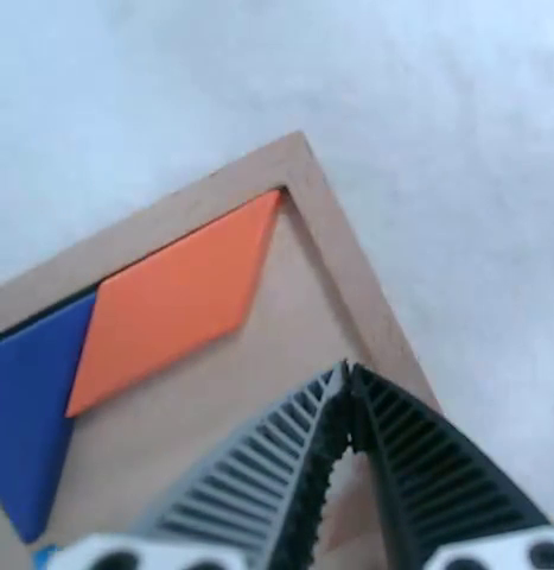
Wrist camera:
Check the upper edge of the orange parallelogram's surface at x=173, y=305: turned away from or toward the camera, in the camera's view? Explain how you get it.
Normal (right, down, forward): x=-0.10, y=0.16, z=-0.98
Result: toward
